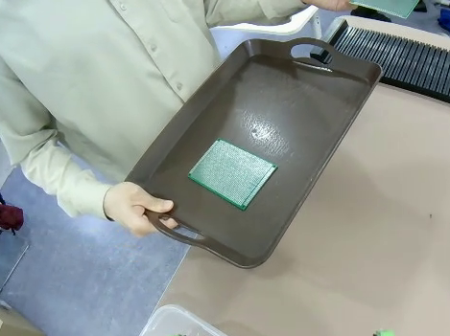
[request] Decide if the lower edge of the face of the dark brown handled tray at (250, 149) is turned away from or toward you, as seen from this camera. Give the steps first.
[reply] Normal (right, down, forward): (-0.39, -0.53, -0.75)
Result: toward
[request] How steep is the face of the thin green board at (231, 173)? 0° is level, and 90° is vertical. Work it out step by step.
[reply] Normal (right, down, forward): (-0.38, -0.55, -0.75)
Up: (-0.32, -0.53, -0.79)
Result: 4°
